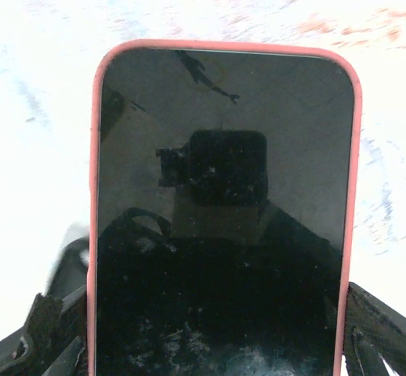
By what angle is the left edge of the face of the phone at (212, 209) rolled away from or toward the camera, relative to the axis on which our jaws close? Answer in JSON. {"direction": "toward", "degrees": 4}
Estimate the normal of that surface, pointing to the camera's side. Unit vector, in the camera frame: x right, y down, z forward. x=0.02, y=0.05, z=-1.00
